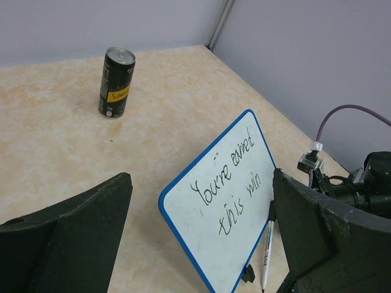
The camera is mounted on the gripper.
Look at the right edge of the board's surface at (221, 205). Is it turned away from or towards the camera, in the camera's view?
Away
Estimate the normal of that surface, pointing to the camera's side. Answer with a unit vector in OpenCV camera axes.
x=0.71, y=-0.15, z=-0.69
